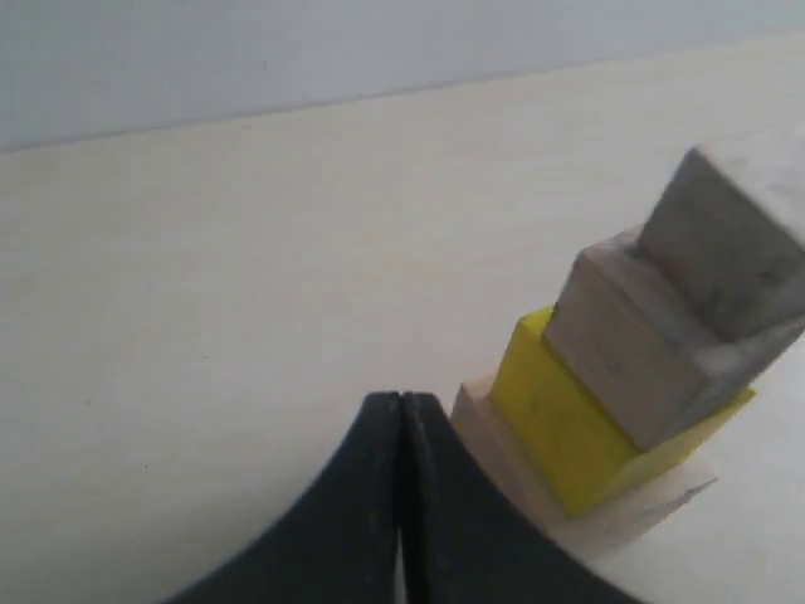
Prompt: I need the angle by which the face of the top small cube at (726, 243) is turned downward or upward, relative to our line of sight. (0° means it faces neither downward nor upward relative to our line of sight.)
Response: 15 degrees down

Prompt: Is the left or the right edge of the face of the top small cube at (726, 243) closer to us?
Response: right

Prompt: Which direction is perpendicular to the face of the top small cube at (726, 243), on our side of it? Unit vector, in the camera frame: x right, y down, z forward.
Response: [-0.90, 0.24, -0.37]

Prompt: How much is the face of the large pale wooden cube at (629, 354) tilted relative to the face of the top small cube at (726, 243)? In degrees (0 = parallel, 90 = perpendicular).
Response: 7 degrees

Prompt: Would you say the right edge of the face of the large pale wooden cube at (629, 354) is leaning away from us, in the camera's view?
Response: no

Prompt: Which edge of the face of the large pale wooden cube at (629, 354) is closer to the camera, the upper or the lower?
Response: upper

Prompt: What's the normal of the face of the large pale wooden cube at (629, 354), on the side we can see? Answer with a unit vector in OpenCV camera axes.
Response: [-0.86, 0.35, -0.38]

